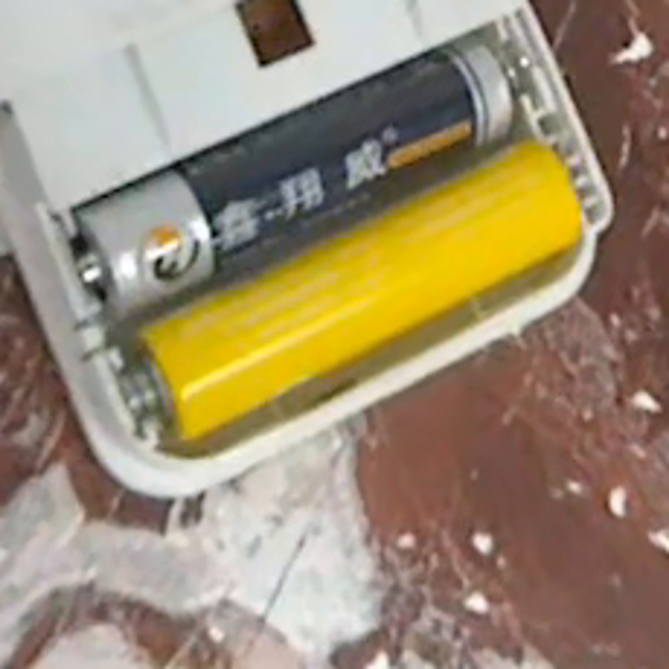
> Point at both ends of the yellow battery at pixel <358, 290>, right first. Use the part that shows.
<574, 183> and <137, 399>
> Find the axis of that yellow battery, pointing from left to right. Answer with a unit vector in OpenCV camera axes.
[0.86, -0.40, 0.32]
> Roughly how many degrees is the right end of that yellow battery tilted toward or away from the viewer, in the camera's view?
Away by 20 degrees
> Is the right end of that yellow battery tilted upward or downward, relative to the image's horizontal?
Up
